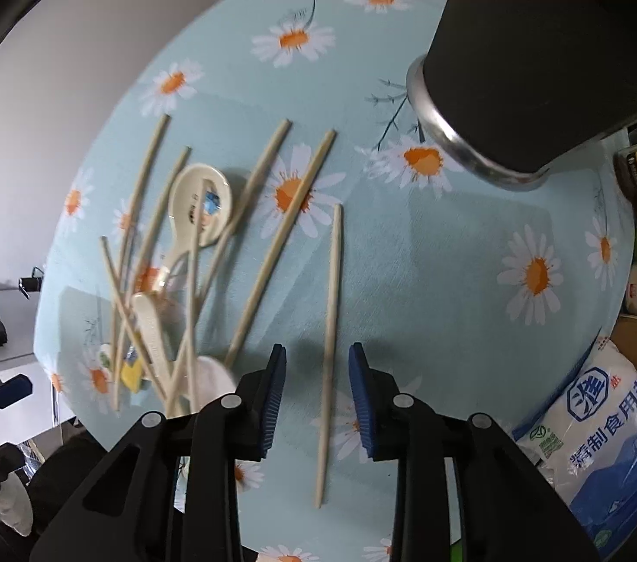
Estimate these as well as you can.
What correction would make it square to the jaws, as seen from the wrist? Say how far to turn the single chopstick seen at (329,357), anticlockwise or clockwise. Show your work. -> Ends: upper (337,204); lower (317,507)
Axis, lower to upper (right, down, forward): [0.05, -1.00, -0.02]
Fingers: [-0.01, -0.23, 0.97]
Result: turn it anticlockwise by 3 deg
